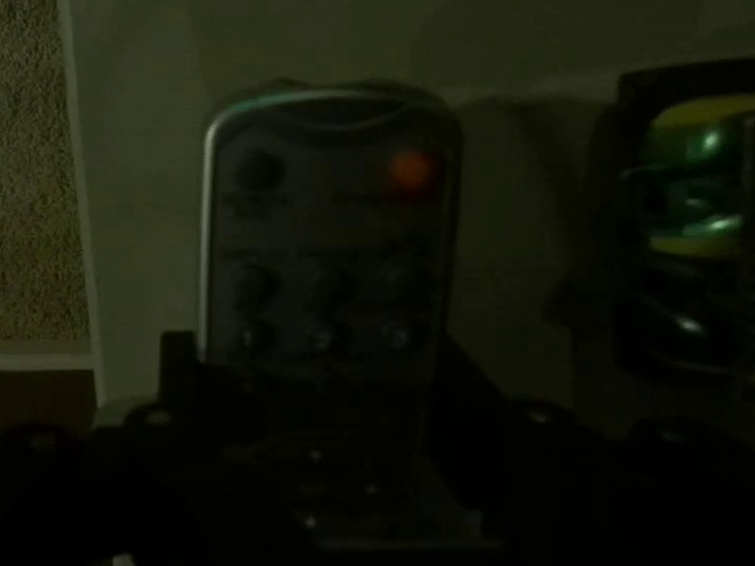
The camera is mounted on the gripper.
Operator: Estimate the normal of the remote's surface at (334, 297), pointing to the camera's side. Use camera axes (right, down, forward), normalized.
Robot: x=0.21, y=0.27, z=-0.94
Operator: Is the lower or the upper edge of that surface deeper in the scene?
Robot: The lower edge
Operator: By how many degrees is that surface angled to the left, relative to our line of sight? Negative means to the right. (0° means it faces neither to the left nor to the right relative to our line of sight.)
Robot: -9
